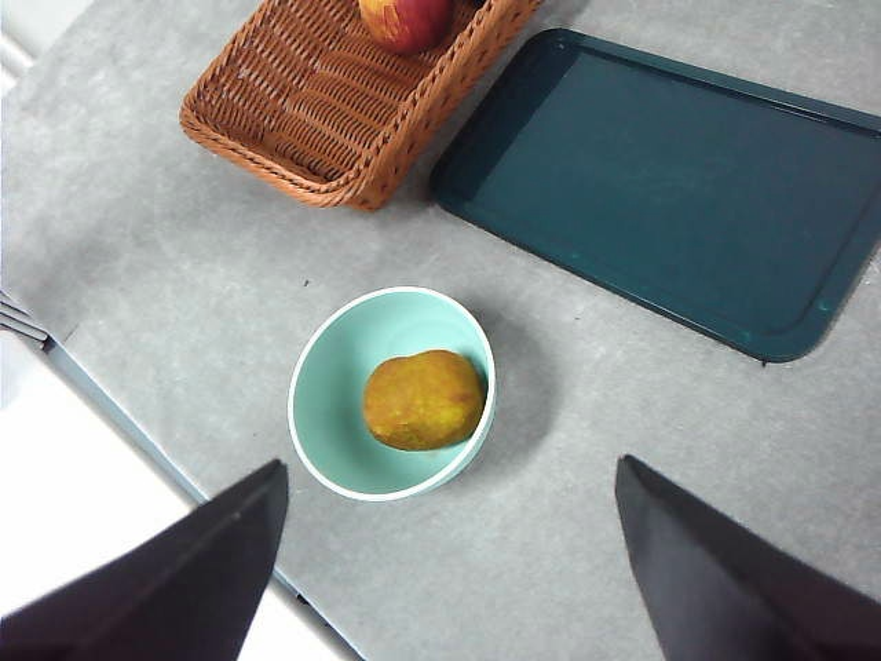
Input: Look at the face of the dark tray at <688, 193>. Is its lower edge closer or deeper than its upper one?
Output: closer
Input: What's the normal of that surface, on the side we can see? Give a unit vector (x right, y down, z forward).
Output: [-0.31, -0.37, -0.87]
